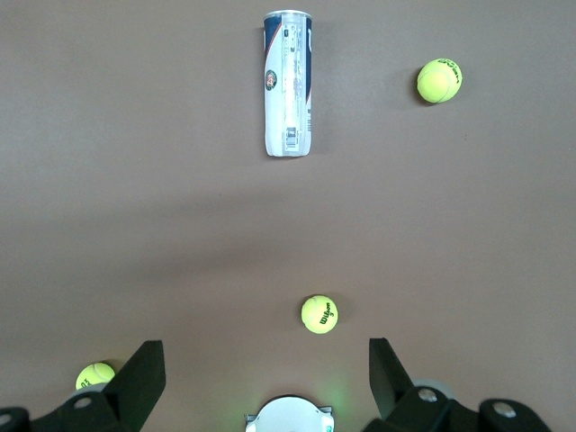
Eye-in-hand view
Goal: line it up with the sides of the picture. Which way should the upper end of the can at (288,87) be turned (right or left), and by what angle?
0°
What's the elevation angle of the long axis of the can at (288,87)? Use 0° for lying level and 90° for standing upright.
0°
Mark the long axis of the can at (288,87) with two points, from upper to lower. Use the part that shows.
(289,10) and (287,156)
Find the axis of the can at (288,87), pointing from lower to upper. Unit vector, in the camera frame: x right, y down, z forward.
x=0.01, y=-0.97, z=-0.24
